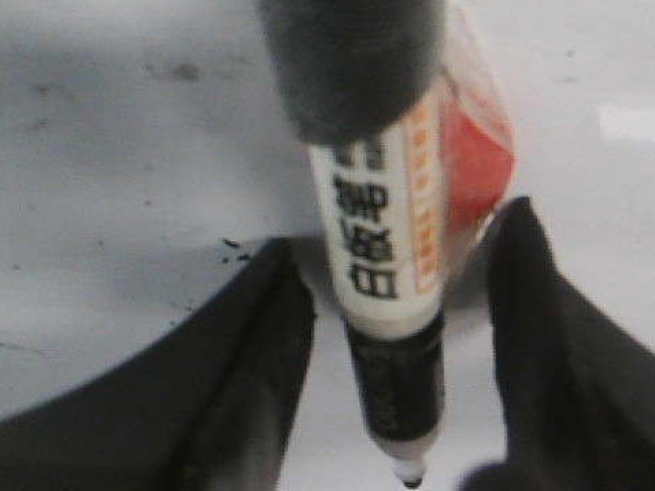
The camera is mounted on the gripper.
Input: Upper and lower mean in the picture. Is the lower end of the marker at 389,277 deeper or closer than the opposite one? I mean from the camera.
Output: deeper
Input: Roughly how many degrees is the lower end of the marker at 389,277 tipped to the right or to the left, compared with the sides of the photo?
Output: to the right by 4°
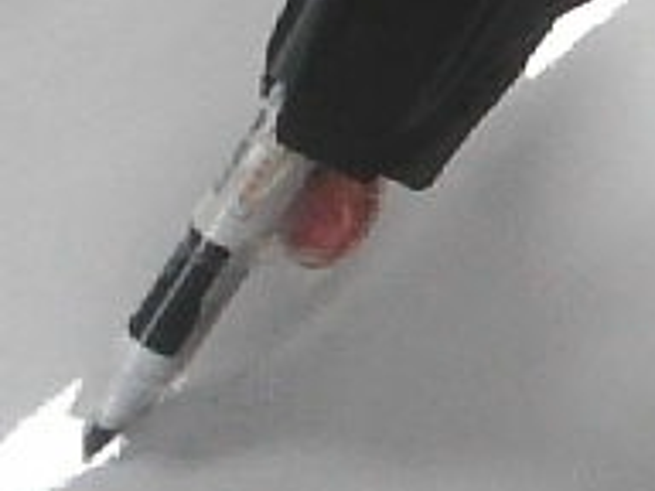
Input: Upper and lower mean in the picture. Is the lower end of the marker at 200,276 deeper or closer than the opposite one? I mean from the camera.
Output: deeper
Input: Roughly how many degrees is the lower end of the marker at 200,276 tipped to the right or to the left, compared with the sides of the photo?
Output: to the left by 31°
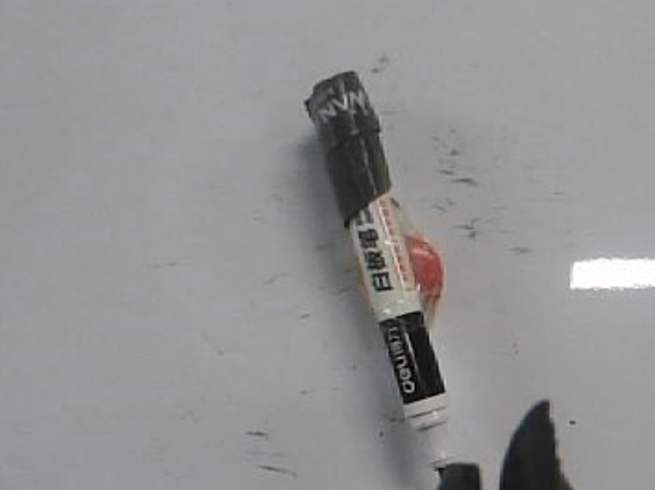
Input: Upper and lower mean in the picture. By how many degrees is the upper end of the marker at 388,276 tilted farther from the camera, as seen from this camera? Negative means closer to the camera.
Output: 6
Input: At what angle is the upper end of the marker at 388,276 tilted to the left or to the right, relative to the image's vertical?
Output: to the left by 16°
